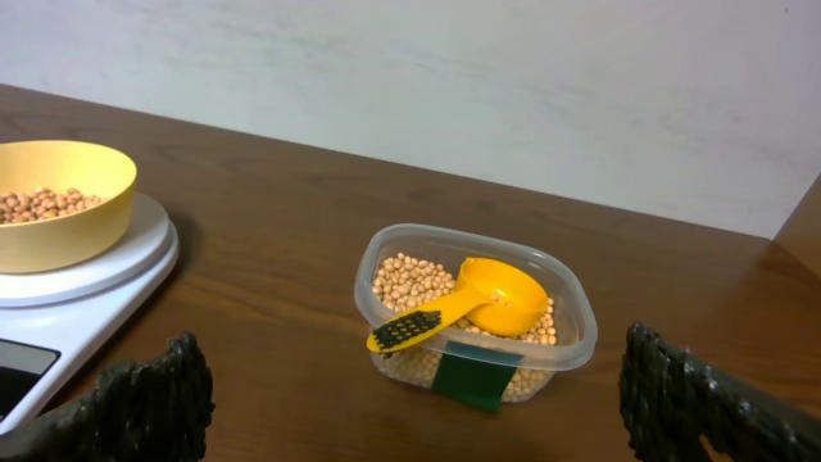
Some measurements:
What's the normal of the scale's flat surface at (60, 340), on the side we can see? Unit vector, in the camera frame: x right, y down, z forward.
[0.20, -0.79, -0.58]
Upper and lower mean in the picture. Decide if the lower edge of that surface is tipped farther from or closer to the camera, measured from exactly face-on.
closer
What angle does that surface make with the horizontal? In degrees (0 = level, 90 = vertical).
5 deg
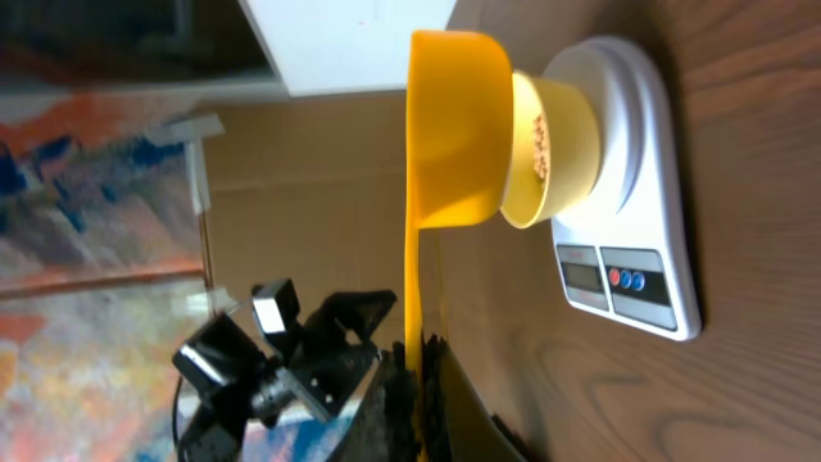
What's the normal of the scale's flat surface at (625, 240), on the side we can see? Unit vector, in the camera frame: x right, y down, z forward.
[-0.96, 0.24, -0.13]
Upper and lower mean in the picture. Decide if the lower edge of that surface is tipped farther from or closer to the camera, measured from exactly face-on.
farther
